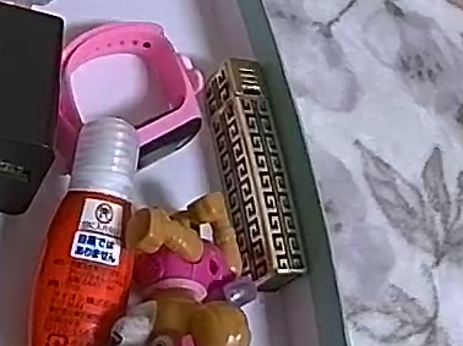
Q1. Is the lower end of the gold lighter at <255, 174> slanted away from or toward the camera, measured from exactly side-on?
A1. Toward the camera

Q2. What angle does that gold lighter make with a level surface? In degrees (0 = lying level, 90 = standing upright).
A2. 1 degree

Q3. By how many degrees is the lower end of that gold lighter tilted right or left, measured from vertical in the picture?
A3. 13 degrees right

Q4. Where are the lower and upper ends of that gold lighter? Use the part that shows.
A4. <278, 289> and <224, 61>

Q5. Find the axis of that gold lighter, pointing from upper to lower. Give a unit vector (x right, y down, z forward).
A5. x=0.22, y=0.89, z=-0.39

